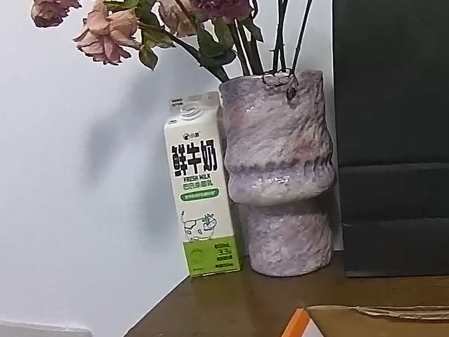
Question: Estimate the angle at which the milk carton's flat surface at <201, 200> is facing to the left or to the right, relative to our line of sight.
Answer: 14° left

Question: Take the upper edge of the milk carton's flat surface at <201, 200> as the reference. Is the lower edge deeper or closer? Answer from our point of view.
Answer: deeper

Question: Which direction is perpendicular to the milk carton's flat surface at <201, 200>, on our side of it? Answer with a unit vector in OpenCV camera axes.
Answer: x=-0.20, y=0.12, z=-0.97

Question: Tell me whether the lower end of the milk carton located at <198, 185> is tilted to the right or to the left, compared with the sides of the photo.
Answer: right

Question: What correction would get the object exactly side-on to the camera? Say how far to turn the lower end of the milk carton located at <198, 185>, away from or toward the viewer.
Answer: turn it 7° toward the viewer

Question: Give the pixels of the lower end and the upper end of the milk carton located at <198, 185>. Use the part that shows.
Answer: <214, 275> and <187, 95>

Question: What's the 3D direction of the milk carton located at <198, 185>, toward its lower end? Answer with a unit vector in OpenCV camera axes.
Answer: x=0.15, y=0.98, z=0.08

